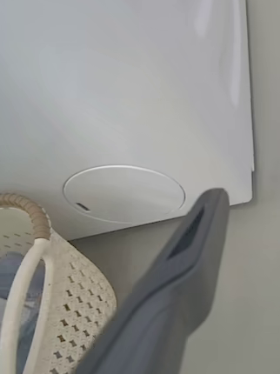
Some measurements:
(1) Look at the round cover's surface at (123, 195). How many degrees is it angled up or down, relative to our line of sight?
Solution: Down by 61°.
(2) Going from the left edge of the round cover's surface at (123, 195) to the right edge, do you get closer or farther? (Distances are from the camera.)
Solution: Closer.
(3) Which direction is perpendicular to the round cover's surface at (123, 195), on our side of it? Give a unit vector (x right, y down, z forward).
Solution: (-0.10, 0.86, -0.51)
